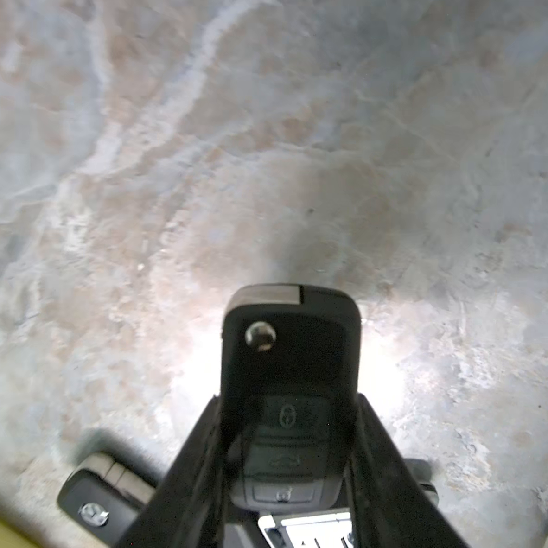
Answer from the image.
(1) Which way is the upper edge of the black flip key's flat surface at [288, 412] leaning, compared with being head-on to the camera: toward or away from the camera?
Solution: toward
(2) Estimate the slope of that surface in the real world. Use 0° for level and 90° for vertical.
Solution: 9 degrees
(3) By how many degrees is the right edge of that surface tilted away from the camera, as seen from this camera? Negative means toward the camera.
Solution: 3
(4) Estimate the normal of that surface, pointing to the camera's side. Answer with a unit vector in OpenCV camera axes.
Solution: (0.00, 0.13, -0.99)
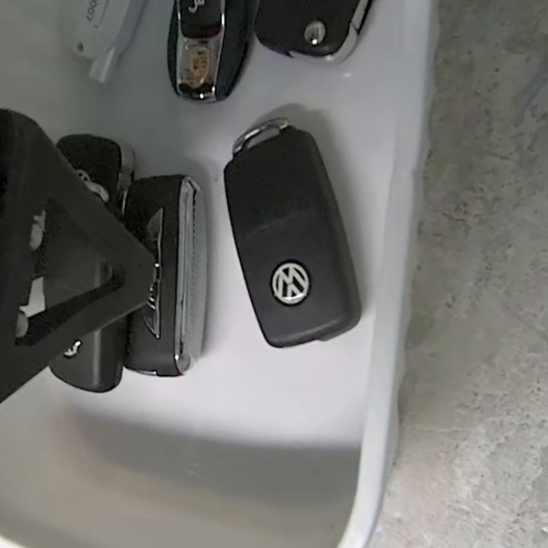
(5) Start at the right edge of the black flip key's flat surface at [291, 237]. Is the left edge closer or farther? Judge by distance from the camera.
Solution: farther
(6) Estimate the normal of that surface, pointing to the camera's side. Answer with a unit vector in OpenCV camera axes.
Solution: (-0.32, -0.08, -0.94)
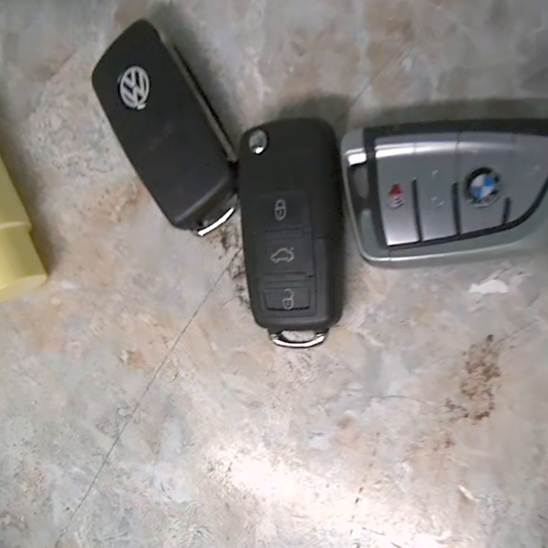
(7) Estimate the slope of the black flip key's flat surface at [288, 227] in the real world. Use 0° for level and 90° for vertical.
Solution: 2 degrees
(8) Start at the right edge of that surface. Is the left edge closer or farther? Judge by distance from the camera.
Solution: farther
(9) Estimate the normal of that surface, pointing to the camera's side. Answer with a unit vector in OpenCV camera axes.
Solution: (-0.33, -0.03, -0.94)
